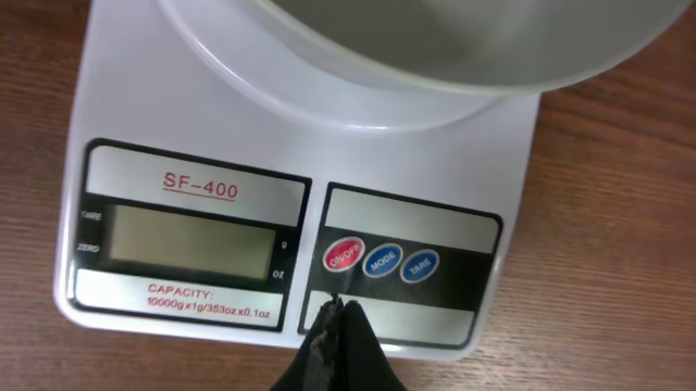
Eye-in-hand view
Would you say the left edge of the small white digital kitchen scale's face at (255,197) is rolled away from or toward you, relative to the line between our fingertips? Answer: Toward me.
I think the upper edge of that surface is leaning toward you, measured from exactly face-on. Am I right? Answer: Yes.
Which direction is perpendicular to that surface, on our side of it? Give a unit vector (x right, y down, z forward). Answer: x=0.17, y=0.14, z=-0.98
